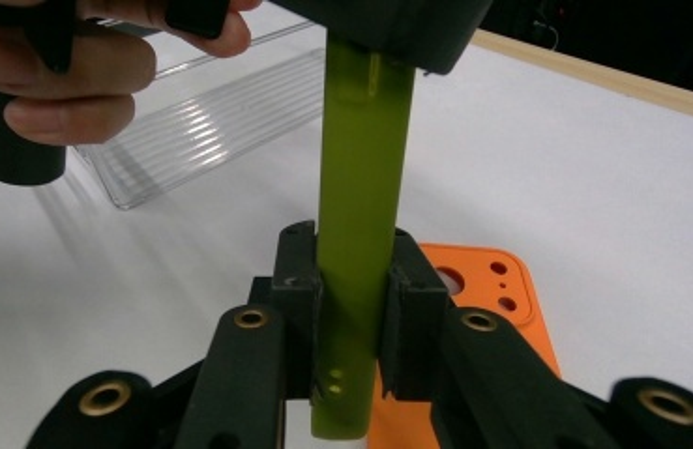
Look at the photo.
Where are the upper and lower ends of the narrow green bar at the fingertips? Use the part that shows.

<375, 34> and <336, 440>

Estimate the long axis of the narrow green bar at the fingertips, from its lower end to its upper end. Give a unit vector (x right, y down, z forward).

(0.08, -0.95, -0.29)

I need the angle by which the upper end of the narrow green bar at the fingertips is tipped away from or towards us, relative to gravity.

29 degrees away

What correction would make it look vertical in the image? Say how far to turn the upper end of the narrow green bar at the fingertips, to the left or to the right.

turn it 6 degrees left

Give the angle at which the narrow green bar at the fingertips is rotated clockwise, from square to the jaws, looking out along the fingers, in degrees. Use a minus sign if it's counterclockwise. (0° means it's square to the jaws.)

3

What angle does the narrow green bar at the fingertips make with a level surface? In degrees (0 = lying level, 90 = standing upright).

61 degrees

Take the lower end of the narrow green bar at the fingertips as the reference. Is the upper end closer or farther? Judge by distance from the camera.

closer

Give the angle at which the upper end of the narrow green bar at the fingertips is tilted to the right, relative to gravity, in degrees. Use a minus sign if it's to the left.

1

